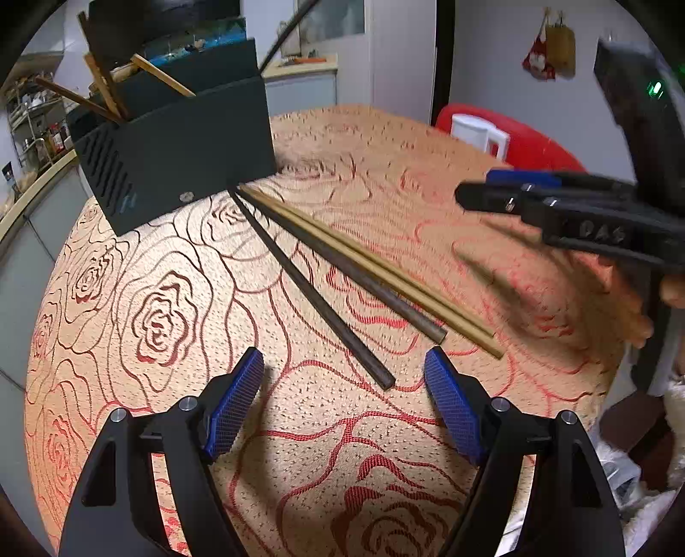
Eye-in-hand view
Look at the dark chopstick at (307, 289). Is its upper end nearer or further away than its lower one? Further away.
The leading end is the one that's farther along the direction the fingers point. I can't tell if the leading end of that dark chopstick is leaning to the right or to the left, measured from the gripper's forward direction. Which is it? To the left.
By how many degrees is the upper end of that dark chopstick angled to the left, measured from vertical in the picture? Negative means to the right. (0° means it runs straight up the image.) 40
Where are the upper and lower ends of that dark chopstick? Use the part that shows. (228, 189) and (391, 387)
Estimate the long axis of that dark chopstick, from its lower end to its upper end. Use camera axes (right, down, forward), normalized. [-0.59, -0.59, 0.55]
